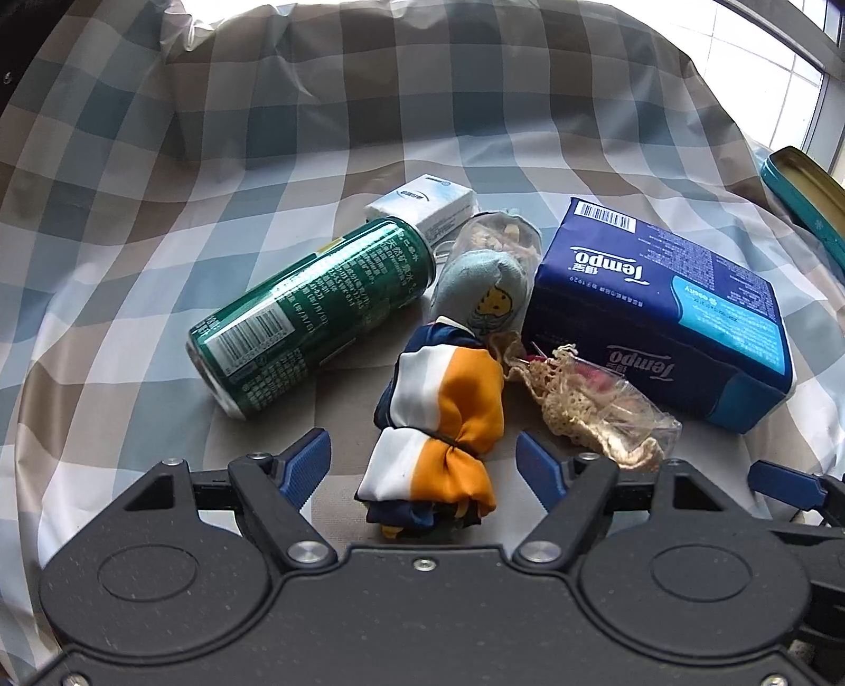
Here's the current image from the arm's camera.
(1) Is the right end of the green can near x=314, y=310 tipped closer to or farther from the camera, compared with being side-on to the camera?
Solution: farther from the camera
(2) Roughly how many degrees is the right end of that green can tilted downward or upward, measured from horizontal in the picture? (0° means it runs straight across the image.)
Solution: upward by 33°
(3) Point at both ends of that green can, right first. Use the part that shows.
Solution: x=425, y=241 and x=207, y=385
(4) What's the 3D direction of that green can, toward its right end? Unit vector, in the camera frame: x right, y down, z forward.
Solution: [0.71, -0.55, 0.44]
